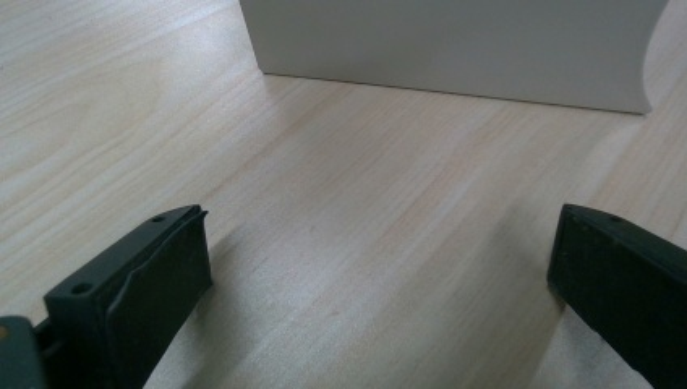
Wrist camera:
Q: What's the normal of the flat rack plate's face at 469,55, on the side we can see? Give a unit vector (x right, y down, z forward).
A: [-0.15, 0.83, -0.53]
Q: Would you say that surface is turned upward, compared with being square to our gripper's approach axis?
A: No
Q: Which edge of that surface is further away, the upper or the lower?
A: The lower edge
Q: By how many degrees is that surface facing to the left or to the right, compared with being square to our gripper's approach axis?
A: 12° to the left
